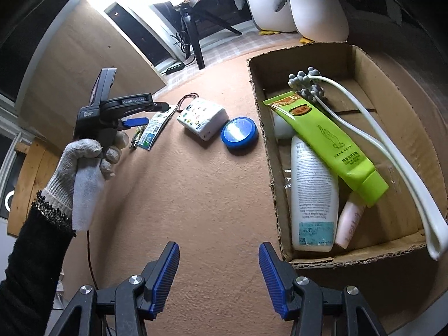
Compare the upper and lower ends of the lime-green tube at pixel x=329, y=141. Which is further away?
Upper.

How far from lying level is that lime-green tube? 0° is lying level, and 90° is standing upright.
3°.

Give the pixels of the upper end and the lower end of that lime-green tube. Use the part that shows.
x=270, y=91 and x=377, y=201

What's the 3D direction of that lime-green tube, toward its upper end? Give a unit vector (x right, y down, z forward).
(-0.37, -0.69, 0.62)

